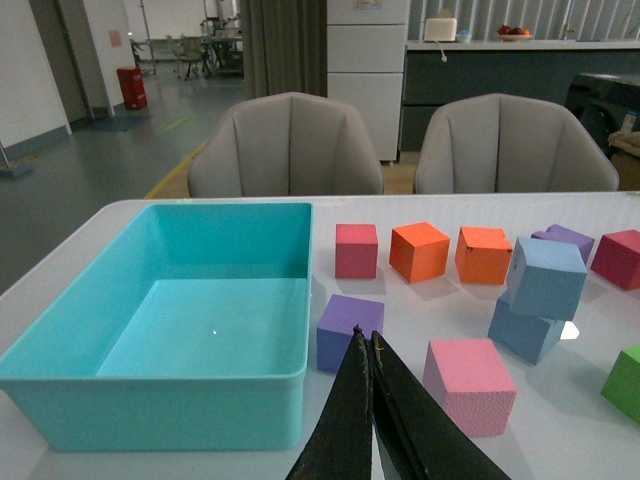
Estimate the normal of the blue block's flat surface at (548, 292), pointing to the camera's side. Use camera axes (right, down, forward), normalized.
(-0.35, 0.46, -0.82)
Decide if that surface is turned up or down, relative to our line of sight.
Down.
